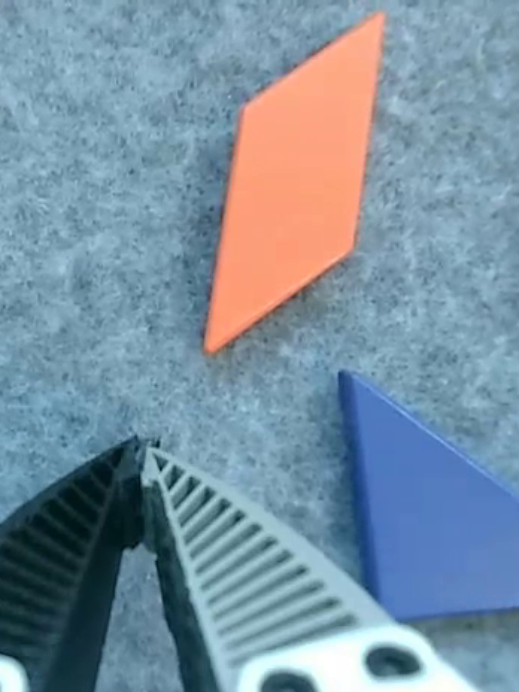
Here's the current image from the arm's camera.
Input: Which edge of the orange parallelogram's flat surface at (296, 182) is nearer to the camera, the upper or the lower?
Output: lower
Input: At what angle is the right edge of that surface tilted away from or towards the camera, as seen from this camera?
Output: 9 deg away
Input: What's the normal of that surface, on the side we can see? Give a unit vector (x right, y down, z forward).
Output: (0.10, -0.09, -0.99)
